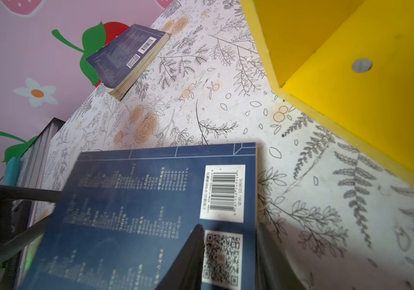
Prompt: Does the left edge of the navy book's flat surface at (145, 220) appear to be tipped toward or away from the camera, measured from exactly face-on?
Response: away from the camera

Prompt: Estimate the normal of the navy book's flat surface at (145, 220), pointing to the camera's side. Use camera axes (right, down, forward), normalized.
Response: (-0.42, -0.39, -0.82)

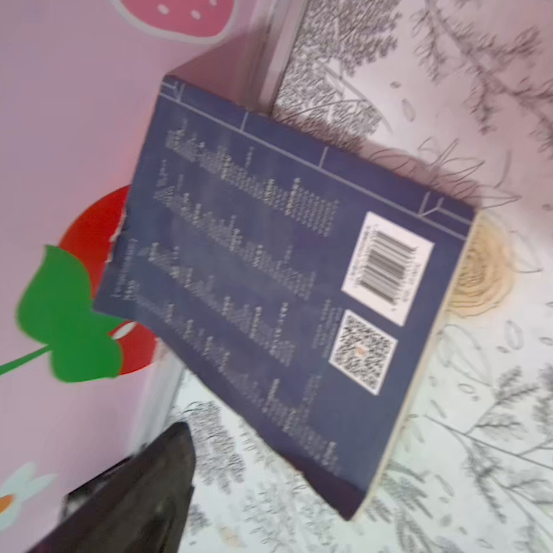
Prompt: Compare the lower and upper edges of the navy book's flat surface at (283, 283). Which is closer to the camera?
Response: the upper edge

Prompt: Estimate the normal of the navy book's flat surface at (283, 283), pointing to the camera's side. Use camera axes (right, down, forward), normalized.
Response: (-0.66, 0.15, -0.73)

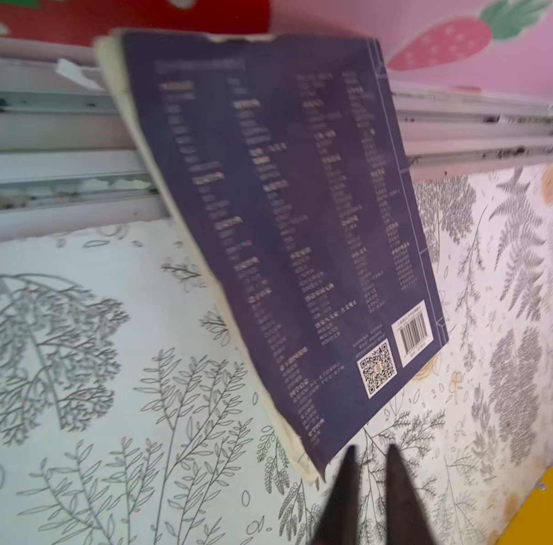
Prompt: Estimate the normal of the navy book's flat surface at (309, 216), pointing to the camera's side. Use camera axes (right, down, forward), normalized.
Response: (0.44, 0.03, -0.90)

